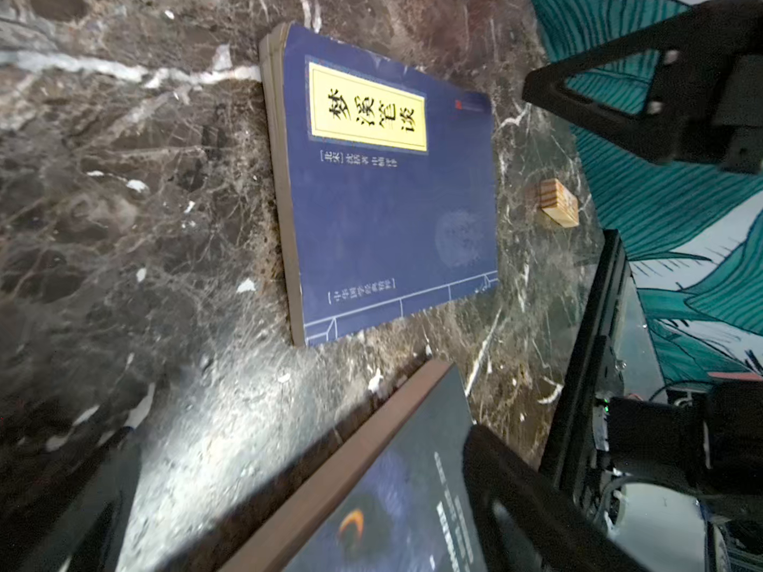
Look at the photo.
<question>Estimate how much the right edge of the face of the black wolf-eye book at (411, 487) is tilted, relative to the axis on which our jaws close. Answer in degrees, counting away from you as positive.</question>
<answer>38</answer>
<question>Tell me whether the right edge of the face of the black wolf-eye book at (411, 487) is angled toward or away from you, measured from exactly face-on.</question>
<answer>away from me</answer>
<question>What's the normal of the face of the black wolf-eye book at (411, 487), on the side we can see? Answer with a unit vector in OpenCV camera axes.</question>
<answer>(0.79, -0.03, -0.62)</answer>
